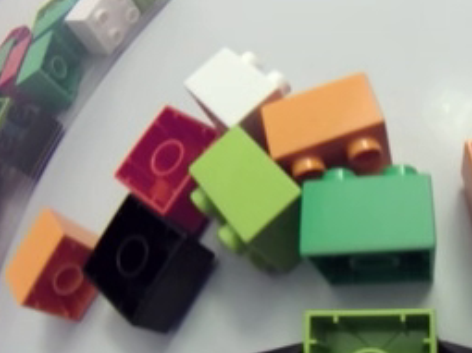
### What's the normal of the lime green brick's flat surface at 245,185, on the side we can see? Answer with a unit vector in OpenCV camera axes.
x=-0.39, y=-0.46, z=-0.80

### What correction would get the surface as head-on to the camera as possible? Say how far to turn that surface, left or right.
turn it 24 degrees right

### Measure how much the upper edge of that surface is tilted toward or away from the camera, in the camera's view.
28 degrees away

